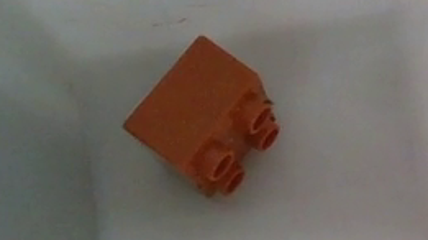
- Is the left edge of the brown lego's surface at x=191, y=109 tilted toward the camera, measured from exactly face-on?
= no
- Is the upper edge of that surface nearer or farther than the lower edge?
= farther
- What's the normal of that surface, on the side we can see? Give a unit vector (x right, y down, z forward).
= [-0.18, -0.32, -0.93]
